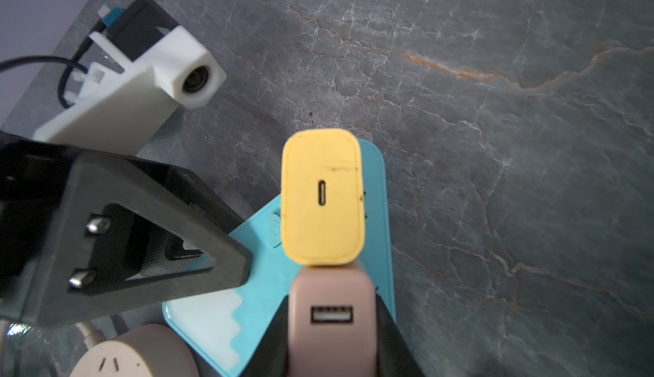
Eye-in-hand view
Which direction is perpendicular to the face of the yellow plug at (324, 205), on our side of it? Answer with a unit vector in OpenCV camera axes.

x=-0.04, y=-0.14, z=-0.99

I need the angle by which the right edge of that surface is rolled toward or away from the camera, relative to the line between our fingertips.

Toward the camera by 2 deg.

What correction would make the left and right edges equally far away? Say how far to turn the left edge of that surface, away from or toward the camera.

Turn it toward the camera by 3 deg.

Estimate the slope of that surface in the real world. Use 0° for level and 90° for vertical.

15 deg.

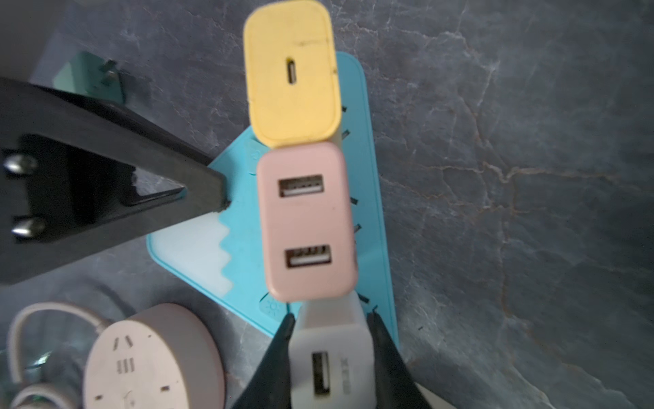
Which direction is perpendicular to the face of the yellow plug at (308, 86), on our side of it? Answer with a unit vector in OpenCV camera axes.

x=-0.05, y=-0.04, z=-1.00

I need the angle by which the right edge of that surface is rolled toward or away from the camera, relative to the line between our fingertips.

Toward the camera by 3 deg.

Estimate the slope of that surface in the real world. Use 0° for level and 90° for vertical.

14 deg.

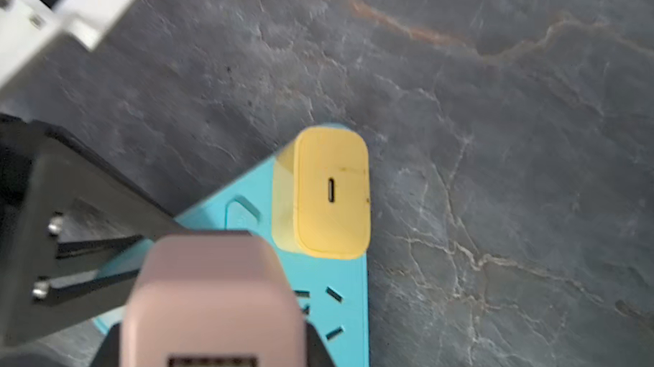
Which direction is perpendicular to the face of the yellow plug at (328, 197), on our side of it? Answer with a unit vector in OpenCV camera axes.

x=0.33, y=-0.12, z=-0.94

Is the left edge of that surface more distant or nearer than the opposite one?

Nearer.

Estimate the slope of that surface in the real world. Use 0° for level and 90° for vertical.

17 deg.

